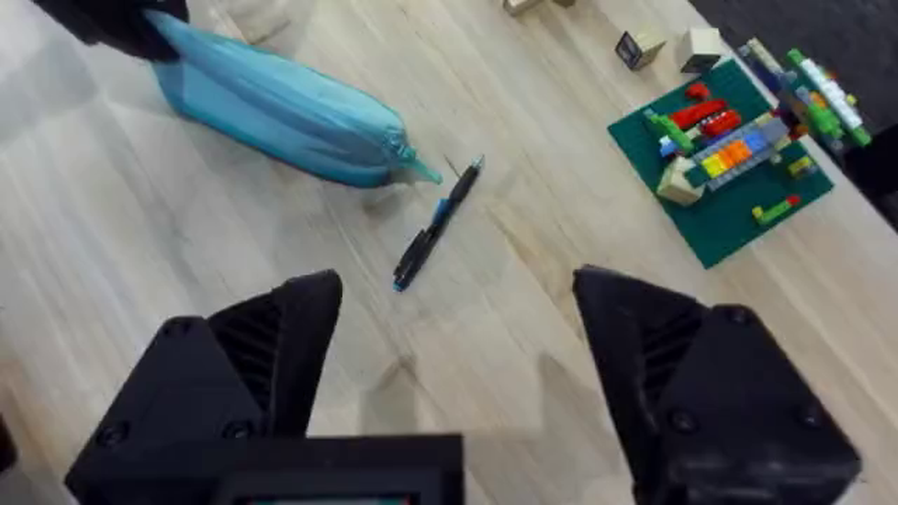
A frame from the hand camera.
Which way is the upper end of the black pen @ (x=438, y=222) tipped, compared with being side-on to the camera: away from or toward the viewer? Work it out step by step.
Ends: upper (x=483, y=156); lower (x=394, y=289)
Axis, lower to upper (right, down, forward): x=0.53, y=-0.82, z=0.22
Result: away
